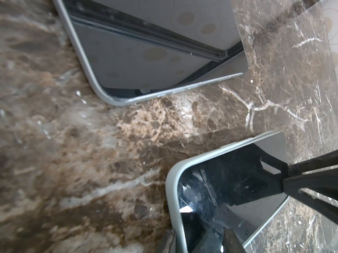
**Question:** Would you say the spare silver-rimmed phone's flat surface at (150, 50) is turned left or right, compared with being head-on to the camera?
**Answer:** right

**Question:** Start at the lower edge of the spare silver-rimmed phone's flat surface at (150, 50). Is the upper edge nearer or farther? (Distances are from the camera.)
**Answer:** farther

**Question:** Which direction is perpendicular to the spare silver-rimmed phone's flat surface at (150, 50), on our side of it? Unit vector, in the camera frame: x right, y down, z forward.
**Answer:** x=0.49, y=-0.25, z=-0.84

